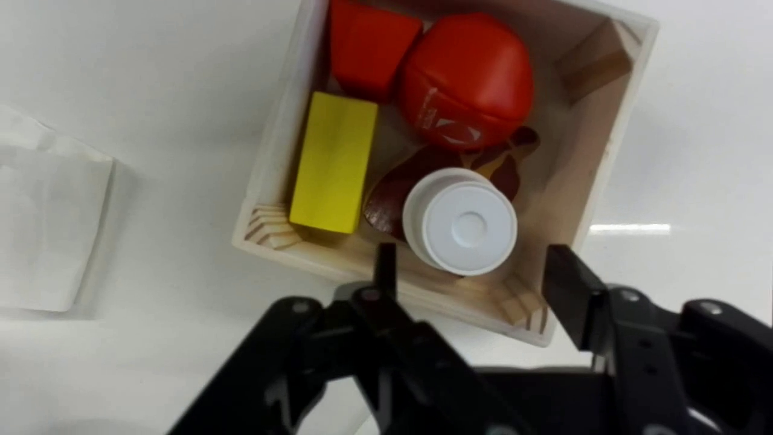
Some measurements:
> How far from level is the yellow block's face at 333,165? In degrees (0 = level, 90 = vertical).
2 degrees
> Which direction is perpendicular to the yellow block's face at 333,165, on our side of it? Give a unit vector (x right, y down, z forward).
(0.00, 0.08, -1.00)
